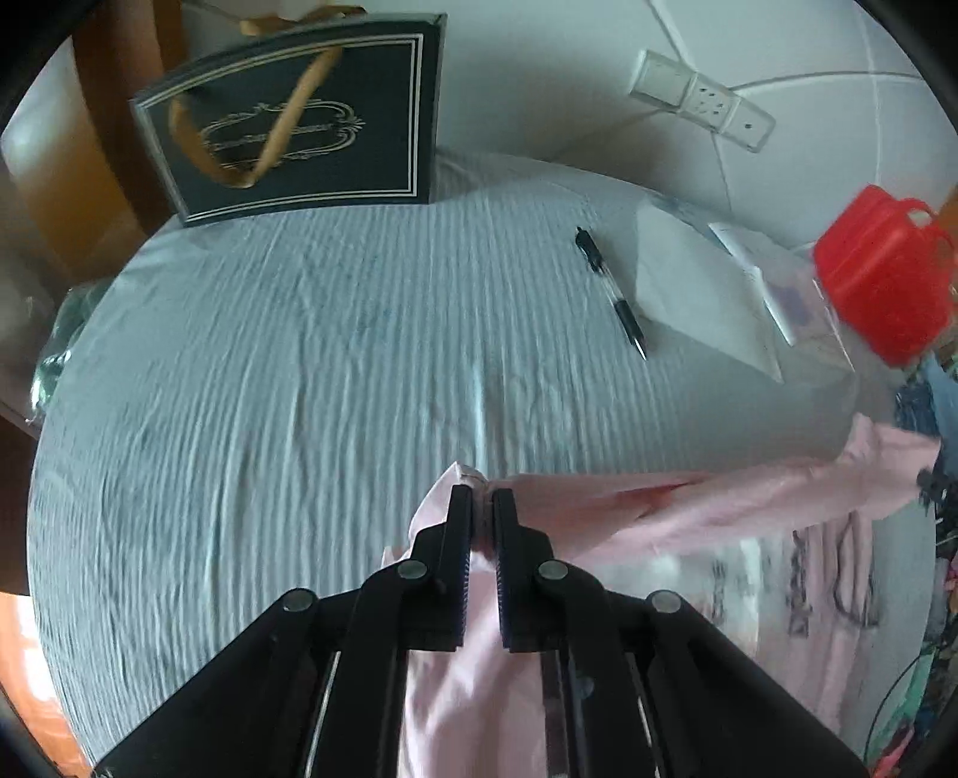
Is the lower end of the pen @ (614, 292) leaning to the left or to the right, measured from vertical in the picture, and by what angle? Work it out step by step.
Ends: lower (646, 359); upper (577, 228)
Result: to the right by 28 degrees
